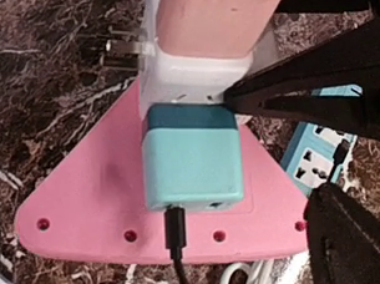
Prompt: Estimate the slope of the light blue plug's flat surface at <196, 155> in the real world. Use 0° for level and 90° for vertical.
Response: 2 deg.

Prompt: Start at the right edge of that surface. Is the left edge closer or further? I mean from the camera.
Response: Closer.

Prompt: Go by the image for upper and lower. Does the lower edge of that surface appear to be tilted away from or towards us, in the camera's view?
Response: Towards.

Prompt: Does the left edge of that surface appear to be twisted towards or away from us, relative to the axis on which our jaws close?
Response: Towards.

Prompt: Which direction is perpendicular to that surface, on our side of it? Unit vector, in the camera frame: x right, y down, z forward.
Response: x=0.20, y=-0.35, z=-0.92

